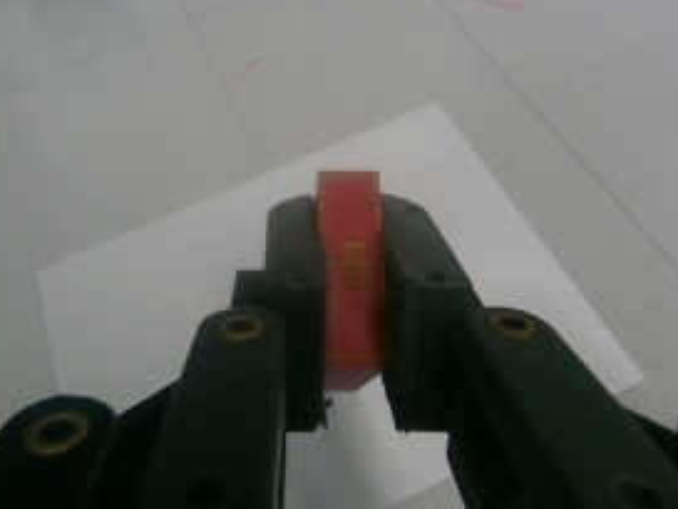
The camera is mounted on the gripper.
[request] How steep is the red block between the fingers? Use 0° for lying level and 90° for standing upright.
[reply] 4°.
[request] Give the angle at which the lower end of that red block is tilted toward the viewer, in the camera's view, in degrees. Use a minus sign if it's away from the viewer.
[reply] 18
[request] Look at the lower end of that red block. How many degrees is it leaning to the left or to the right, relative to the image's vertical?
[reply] To the right by 3°.
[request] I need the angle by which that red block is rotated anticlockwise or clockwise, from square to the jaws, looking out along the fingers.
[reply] 0°.
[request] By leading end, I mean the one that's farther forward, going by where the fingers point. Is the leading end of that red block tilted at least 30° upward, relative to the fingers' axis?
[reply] Yep.
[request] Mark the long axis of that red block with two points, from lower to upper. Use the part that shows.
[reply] column 358, row 391 and column 348, row 171
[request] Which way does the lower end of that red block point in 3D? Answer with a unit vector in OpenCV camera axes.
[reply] x=0.03, y=0.94, z=-0.34
